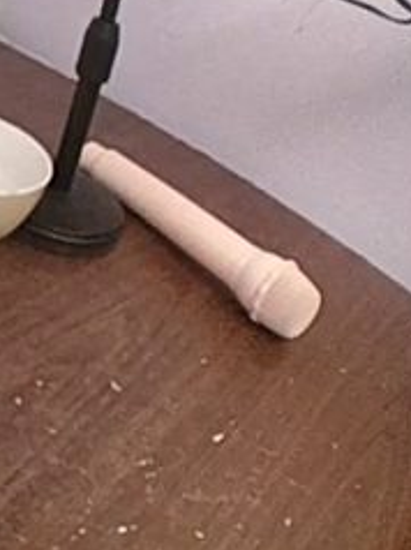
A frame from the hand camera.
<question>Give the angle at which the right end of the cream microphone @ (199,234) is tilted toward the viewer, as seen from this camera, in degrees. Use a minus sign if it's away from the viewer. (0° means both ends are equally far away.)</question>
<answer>28</answer>
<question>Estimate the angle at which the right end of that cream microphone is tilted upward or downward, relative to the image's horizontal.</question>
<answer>37° down</answer>
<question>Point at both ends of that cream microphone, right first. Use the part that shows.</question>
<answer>(311,323) and (83,151)</answer>
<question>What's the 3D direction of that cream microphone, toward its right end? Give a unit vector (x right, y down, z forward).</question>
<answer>(0.72, 0.55, -0.43)</answer>
